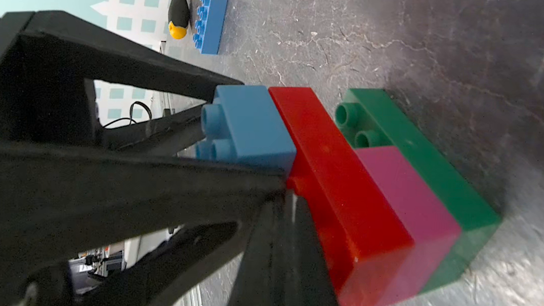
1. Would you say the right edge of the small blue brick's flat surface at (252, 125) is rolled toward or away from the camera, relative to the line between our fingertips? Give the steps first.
Normal (right, down, forward): (0.18, -0.67, -0.72)
Line between the fingertips: (1.00, 0.01, -0.02)
Result: Away
